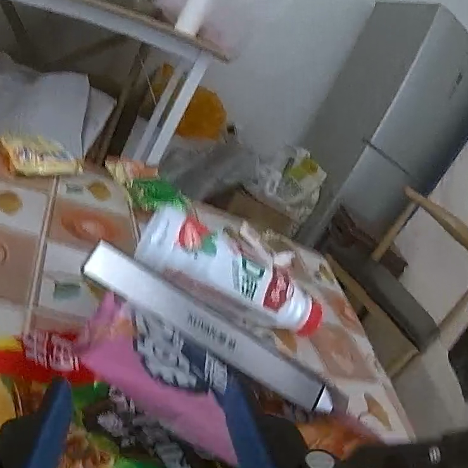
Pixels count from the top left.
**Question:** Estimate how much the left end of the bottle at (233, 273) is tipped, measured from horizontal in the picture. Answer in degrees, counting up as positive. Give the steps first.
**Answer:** Ends: left (146, 224); right (319, 324)
Result: 30

